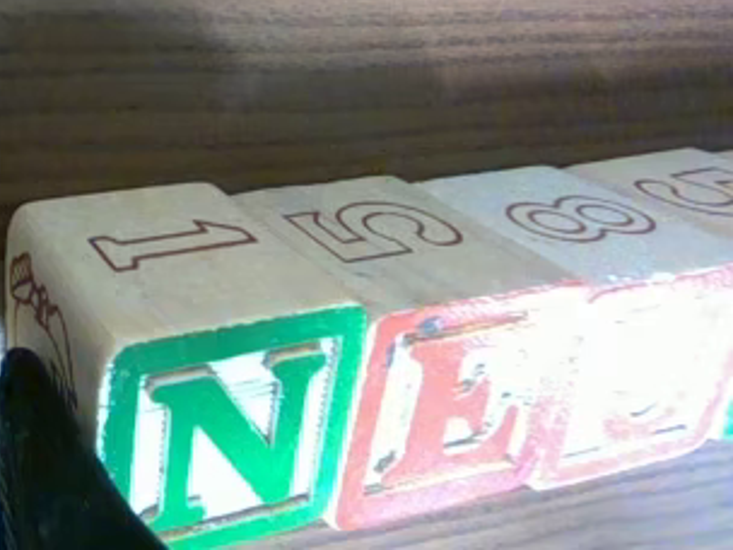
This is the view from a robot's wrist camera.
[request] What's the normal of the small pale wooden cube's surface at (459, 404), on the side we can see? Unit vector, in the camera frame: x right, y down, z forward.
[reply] [0.63, 0.41, -0.66]
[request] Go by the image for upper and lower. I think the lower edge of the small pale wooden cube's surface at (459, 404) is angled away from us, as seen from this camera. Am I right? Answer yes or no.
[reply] Yes.
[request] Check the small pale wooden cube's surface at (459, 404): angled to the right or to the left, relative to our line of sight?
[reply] To the right.
